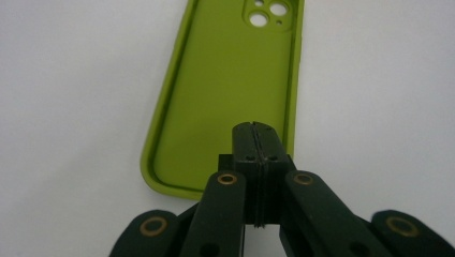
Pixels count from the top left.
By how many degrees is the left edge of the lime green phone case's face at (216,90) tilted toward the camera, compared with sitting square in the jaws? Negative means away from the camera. 3
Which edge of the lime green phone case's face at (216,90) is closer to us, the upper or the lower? Lower
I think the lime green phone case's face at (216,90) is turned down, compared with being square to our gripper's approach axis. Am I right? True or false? False
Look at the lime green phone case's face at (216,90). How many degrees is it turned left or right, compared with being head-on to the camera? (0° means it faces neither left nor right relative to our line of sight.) Right by 1°
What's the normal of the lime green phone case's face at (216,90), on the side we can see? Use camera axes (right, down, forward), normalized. x=0.05, y=-0.33, z=-0.94
